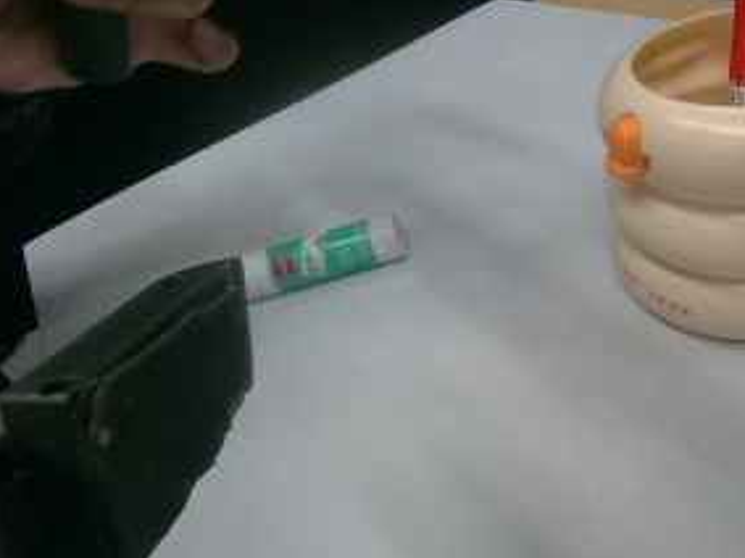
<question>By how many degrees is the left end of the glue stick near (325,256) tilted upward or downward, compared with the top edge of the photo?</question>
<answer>16° down</answer>
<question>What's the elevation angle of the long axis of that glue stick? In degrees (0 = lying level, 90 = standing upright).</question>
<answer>0°</answer>
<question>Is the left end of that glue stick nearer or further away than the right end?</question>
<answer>Further away</answer>
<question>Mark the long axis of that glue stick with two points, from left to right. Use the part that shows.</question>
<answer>(243,281) and (402,234)</answer>
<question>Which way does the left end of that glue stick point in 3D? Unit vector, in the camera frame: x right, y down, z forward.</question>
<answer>x=-0.94, y=0.28, z=0.19</answer>
